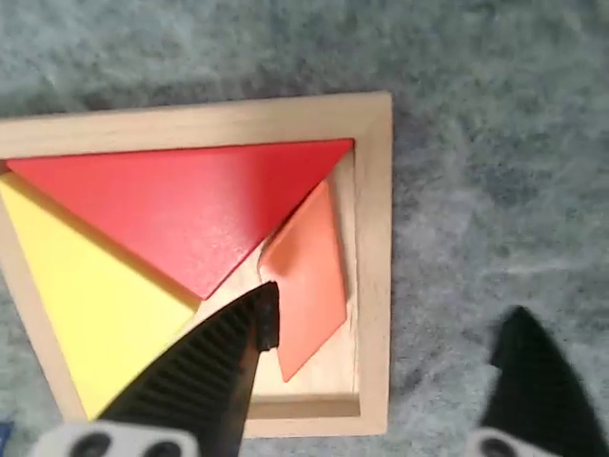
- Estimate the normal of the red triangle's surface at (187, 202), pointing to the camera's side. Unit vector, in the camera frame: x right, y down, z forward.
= x=-0.07, y=0.36, z=-0.93
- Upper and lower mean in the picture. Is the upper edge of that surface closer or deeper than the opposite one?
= Closer
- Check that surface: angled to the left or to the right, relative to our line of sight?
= Left
